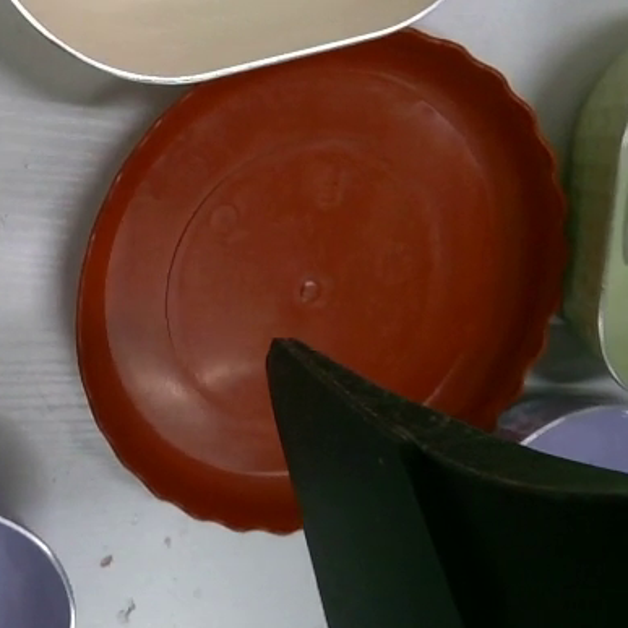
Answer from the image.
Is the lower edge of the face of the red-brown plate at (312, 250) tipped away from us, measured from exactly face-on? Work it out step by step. Normal (right, down, forward): (0.45, 0.33, -0.83)
Result: yes
